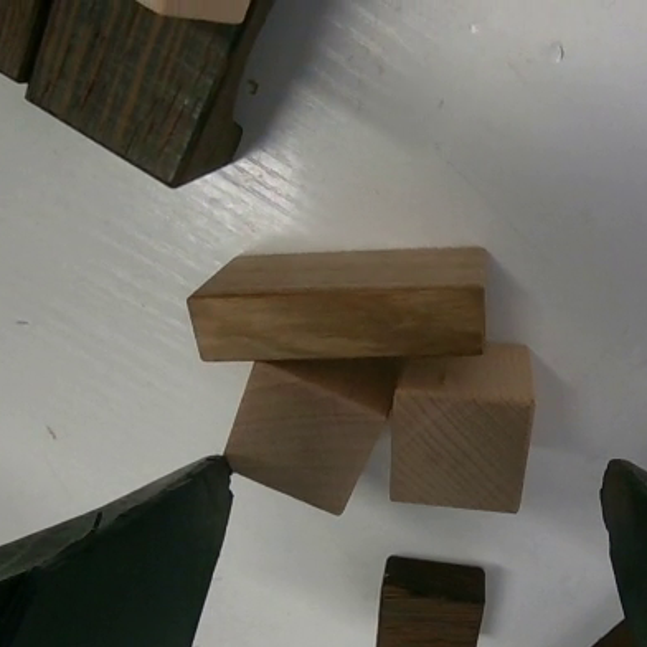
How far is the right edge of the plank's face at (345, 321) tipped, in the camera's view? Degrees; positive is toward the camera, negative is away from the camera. 12
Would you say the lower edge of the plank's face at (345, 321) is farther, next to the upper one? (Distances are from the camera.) yep
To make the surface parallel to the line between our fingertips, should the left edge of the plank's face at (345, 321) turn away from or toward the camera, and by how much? turn it toward the camera by 3 degrees
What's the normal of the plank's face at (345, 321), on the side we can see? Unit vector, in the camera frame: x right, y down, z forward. x=-0.22, y=0.34, z=-0.91
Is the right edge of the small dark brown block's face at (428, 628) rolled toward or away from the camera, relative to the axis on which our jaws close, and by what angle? toward the camera by 3 degrees
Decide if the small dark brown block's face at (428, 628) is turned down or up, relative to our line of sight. down
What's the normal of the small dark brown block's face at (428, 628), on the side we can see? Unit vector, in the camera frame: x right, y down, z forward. x=-0.23, y=0.33, z=-0.91
